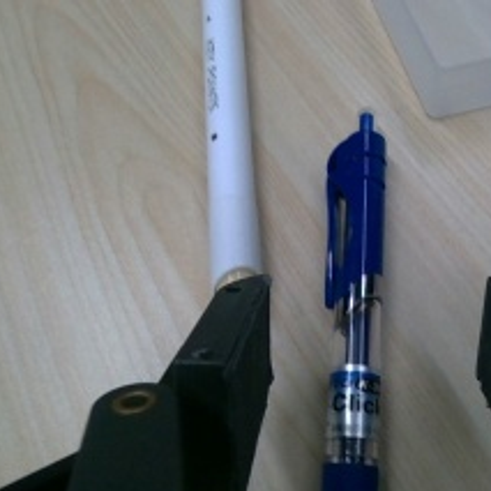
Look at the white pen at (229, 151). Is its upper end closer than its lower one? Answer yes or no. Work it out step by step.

Ends: upper (220, 0); lower (237, 285)
Axis, lower to upper (right, down, forward): [-0.06, -0.88, 0.48]
Result: no

